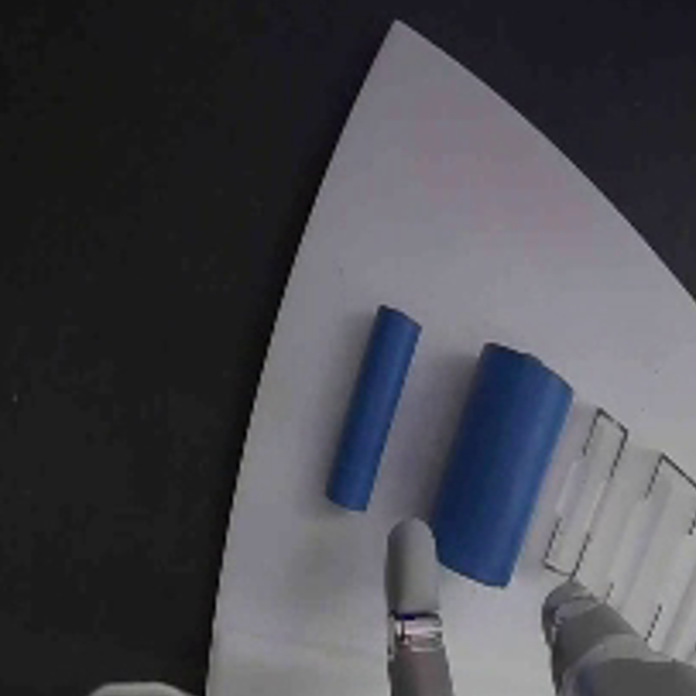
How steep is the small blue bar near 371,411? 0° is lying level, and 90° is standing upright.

2°

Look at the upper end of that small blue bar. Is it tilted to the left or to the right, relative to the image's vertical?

To the right

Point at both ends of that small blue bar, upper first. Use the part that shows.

401,314 and 344,507

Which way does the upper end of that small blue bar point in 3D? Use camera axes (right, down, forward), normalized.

(0.34, -0.94, 0.06)

